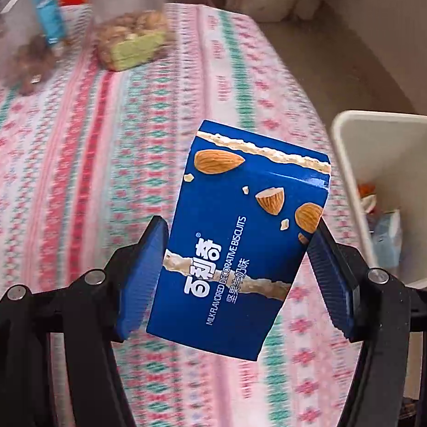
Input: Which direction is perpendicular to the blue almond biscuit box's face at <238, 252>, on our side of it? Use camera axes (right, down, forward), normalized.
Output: (-0.10, 0.24, -0.96)
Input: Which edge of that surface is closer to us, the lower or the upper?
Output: The upper edge
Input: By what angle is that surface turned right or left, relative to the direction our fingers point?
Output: 2 degrees left
